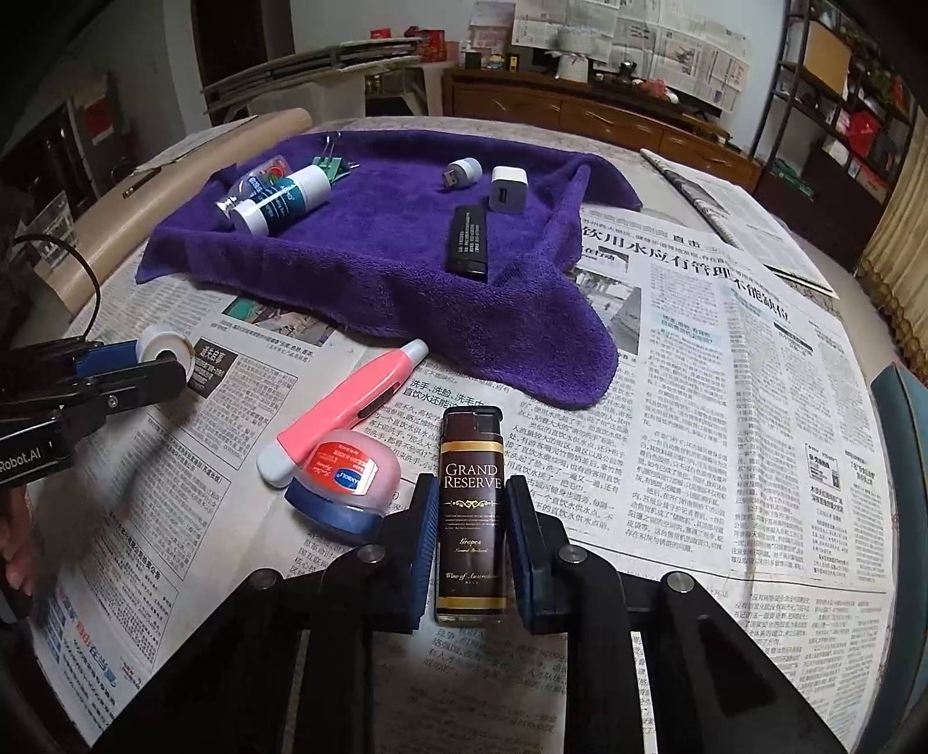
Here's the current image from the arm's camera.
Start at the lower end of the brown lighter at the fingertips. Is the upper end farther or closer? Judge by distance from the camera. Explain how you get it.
Ends: upper column 471, row 405; lower column 470, row 626
Axis, lower to upper (right, down, forward): x=0.01, y=-0.82, z=0.57
Result: Farther
